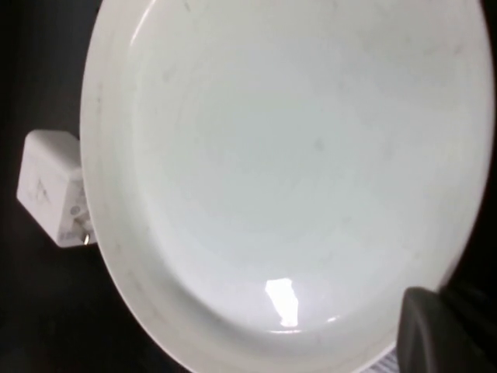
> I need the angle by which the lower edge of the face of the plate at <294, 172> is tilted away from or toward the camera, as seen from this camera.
0°
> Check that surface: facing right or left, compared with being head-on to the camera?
Left
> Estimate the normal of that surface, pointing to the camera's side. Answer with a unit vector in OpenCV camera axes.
[-0.66, 0.02, -0.75]
